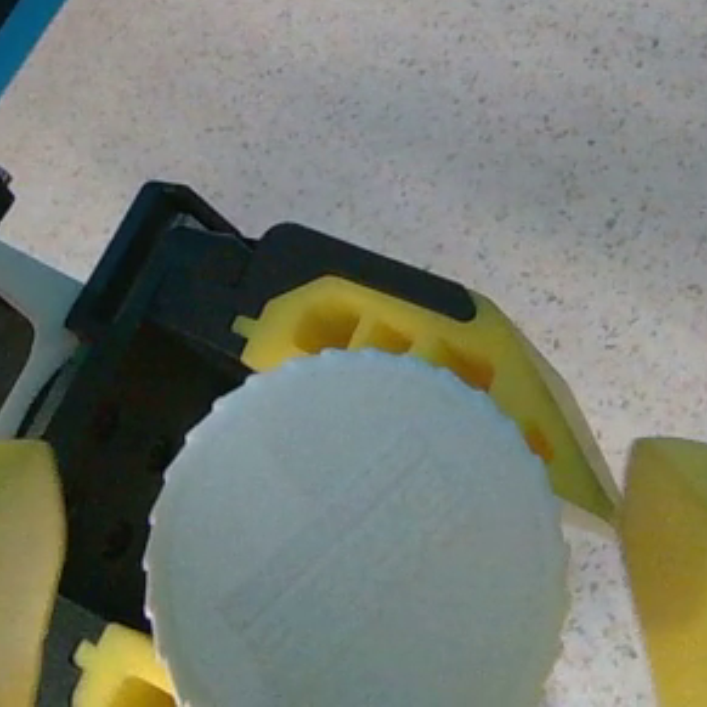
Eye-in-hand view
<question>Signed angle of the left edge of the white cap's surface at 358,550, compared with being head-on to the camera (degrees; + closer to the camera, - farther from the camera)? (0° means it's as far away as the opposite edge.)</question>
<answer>-1</answer>
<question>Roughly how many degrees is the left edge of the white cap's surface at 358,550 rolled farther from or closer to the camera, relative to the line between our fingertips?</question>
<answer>2 degrees farther</answer>
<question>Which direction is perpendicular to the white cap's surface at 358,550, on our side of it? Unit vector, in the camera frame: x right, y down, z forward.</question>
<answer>x=-0.02, y=-0.23, z=-0.97</answer>
